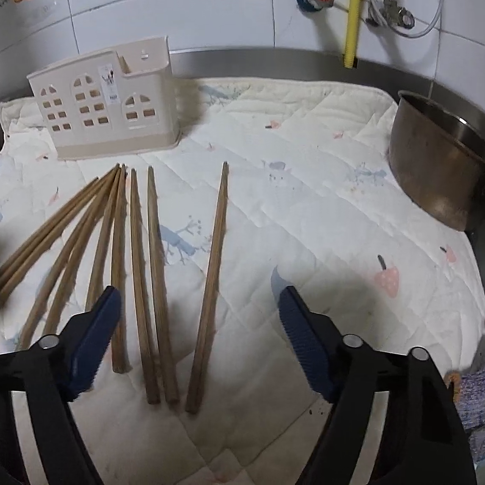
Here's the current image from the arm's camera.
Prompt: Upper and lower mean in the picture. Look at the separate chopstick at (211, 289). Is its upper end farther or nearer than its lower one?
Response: Farther

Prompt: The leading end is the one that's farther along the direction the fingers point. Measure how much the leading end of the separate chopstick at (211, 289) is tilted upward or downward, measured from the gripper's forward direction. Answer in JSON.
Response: {"direction": "up", "degrees": 30}

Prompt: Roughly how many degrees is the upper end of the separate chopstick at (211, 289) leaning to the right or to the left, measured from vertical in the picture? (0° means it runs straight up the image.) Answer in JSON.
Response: {"direction": "right", "degrees": 8}

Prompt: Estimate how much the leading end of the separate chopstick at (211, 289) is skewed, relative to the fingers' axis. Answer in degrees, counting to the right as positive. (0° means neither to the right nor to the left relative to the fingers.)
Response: 10

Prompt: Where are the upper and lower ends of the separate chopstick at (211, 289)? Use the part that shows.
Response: (227, 162) and (192, 413)

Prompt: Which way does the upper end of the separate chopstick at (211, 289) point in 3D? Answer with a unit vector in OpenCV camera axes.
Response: (0.03, -0.75, 0.66)

